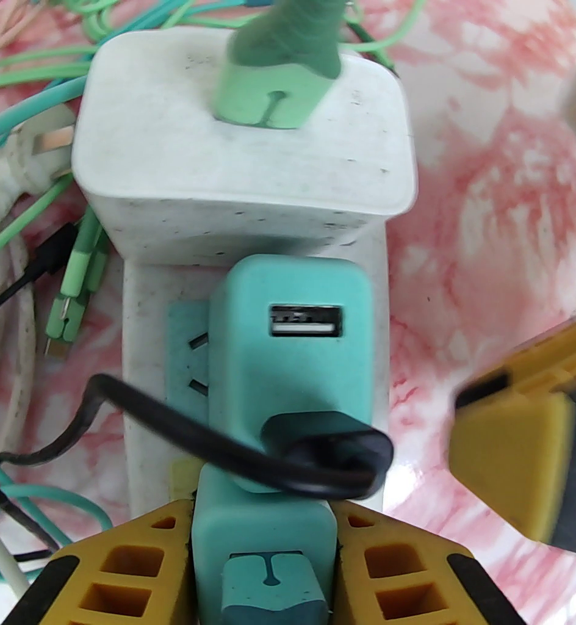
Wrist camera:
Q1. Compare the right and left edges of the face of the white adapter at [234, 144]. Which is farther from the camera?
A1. Right.

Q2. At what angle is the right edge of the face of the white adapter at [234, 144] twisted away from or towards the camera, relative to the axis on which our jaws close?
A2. 10 deg away.

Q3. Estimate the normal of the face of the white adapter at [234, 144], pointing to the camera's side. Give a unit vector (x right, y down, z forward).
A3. [0.28, -0.02, -0.96]

